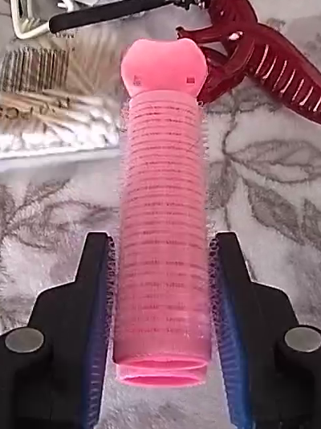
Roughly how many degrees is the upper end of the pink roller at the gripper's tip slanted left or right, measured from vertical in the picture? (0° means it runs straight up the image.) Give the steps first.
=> Ends: upper (162,39); lower (163,386)
Result: 0°
